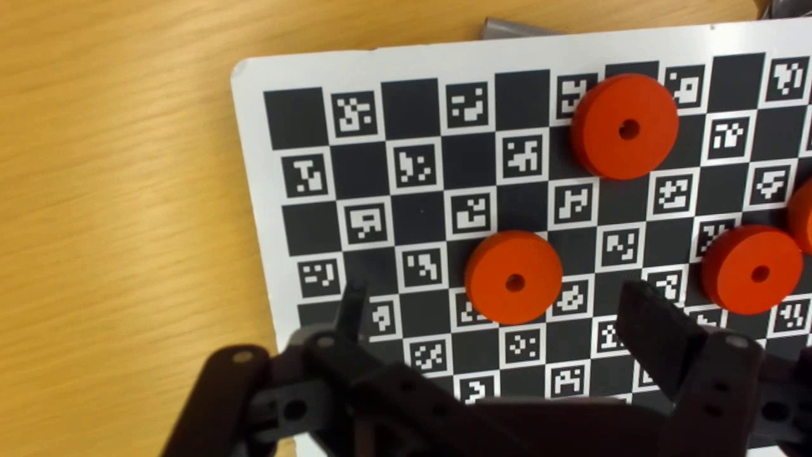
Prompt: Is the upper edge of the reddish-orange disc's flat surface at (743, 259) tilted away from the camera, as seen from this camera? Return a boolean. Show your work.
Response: Normal (right, down, forward): x=0.07, y=0.27, z=-0.96
Result: False

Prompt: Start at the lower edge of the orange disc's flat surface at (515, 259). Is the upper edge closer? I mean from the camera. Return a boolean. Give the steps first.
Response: Normal (right, down, forward): x=0.08, y=0.28, z=-0.96
Result: True

